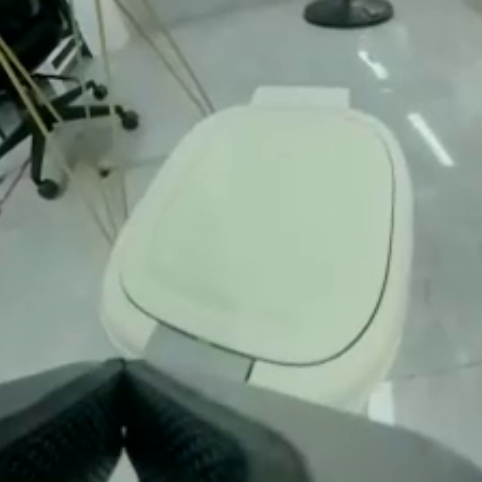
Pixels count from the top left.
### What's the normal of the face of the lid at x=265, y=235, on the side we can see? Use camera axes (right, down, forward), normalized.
(-0.10, -0.54, -0.83)

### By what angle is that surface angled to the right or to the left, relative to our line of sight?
3° to the left

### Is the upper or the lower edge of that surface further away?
the upper edge

